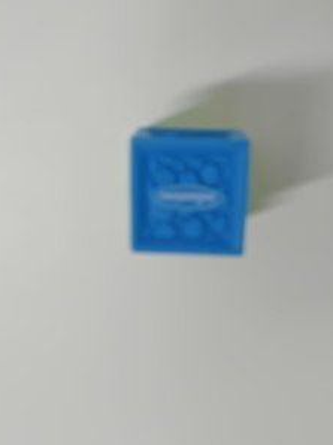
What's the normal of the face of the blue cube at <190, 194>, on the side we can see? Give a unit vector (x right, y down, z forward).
[-0.02, 0.20, -0.98]
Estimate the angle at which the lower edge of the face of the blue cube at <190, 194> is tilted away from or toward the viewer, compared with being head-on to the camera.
9° away
